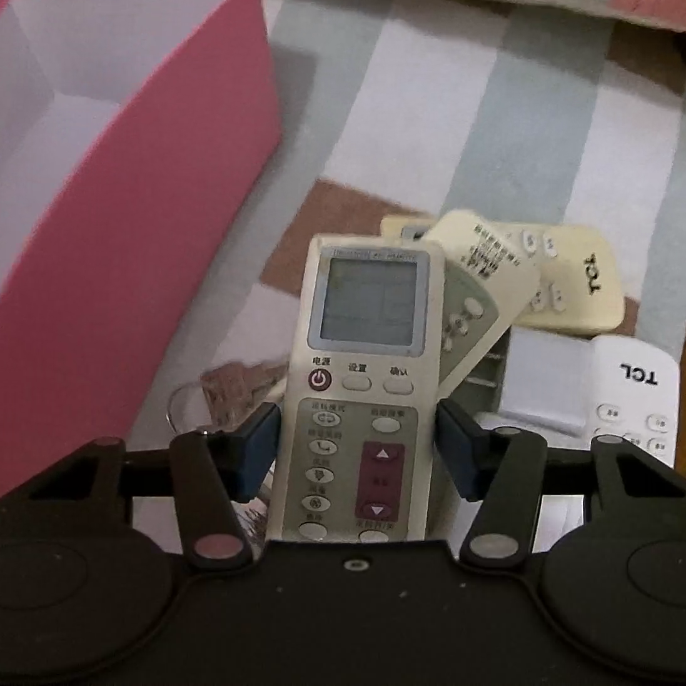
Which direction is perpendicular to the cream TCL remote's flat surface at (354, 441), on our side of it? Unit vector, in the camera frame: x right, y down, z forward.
[-0.10, -0.17, -0.98]
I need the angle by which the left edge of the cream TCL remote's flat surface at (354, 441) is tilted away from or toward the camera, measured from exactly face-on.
Away by 4°.
